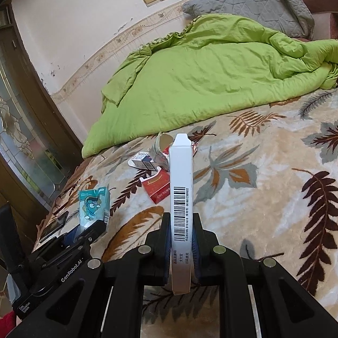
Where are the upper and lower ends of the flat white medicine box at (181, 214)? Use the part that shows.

(180, 133) and (181, 294)

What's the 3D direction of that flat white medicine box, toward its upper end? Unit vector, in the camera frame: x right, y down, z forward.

x=-0.02, y=-1.00, z=-0.08

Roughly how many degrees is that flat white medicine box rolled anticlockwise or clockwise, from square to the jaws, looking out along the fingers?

1 deg anticlockwise

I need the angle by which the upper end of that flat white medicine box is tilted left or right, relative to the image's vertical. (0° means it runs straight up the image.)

0 deg

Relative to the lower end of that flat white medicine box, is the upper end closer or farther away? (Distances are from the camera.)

closer

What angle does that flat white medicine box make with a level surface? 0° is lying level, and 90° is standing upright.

52 deg

